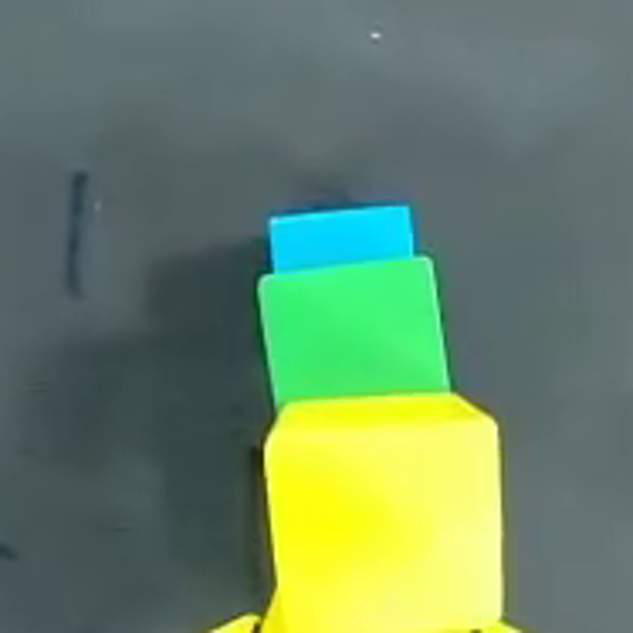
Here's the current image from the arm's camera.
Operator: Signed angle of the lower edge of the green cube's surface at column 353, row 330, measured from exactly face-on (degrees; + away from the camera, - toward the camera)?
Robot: 1
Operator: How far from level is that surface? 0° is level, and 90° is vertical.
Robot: 1 degree
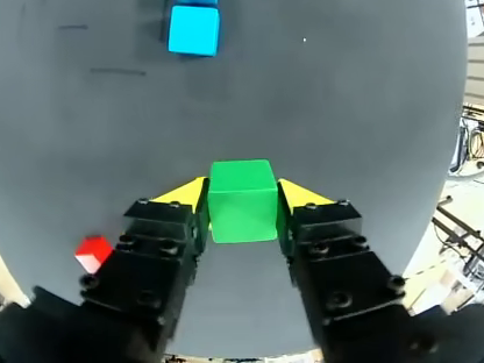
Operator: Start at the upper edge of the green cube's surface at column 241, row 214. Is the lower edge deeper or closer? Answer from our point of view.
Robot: Deeper
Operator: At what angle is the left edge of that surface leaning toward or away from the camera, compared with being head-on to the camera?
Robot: 1 degree away
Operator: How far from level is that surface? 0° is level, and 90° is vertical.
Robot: 6 degrees
